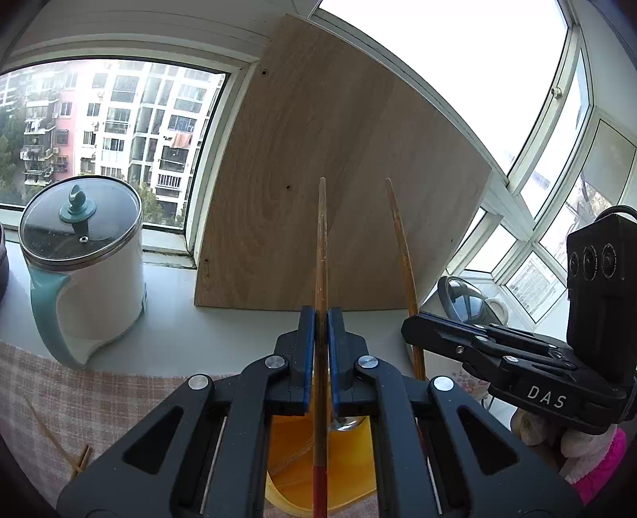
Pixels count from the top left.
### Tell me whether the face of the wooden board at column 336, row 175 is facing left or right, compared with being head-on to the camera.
Right

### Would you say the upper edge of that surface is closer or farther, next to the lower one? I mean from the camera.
Closer

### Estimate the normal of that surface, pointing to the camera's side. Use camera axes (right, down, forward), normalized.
(0.39, 0.55, -0.74)

